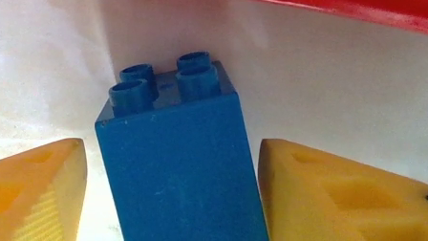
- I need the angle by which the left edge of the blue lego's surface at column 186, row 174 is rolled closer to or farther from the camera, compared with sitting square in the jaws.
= Farther by 1 degree
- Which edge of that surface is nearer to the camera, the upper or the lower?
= Upper
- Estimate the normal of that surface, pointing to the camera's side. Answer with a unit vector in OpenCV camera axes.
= (0.09, 0.37, -0.93)
